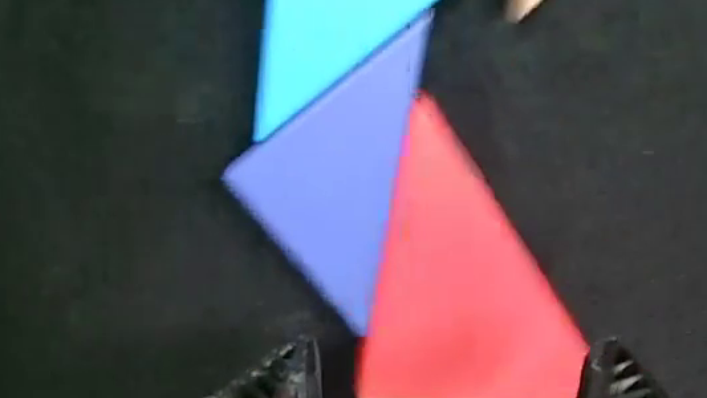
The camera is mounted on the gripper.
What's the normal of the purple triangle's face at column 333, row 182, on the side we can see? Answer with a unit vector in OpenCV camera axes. [0.13, 0.30, -0.94]
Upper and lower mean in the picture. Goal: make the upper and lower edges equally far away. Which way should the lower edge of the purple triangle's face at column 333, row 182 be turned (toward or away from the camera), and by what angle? turn it toward the camera by 16 deg
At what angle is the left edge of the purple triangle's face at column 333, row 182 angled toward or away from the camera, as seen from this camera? toward by 6 deg
